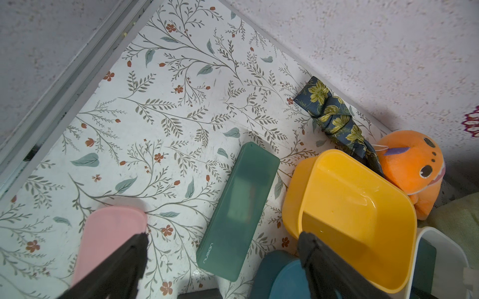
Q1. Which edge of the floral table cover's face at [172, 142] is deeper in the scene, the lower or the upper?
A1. Upper

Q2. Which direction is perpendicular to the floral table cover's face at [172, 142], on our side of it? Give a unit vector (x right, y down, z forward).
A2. x=0.33, y=-0.12, z=-0.94

